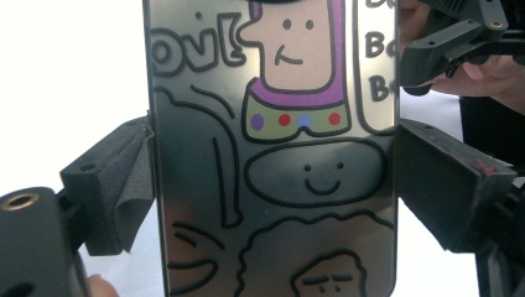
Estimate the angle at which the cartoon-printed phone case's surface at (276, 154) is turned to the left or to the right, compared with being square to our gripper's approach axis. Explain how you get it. Normal (right, down, forward): x=0.12, y=0.08, z=-0.99
Fingers: x=0.00, y=-0.30, z=0.95
Result: 7 degrees right
